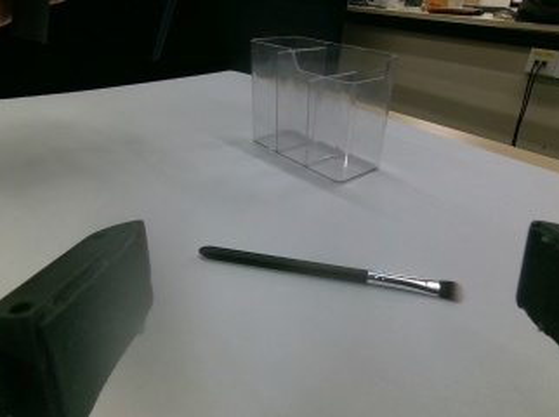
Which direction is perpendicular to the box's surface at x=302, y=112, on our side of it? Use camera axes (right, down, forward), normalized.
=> x=-0.76, y=0.33, z=-0.56
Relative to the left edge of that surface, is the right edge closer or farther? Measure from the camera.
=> closer
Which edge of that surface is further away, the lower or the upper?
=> the lower edge
